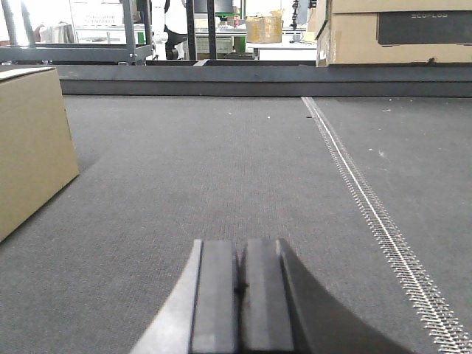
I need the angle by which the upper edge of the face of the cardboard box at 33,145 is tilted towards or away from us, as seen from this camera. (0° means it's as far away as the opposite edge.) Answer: away from us by 4 deg
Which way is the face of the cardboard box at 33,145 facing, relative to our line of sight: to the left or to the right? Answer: to the right
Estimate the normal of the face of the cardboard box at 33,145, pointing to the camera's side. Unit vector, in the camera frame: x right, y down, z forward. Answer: [1.00, -0.02, -0.08]
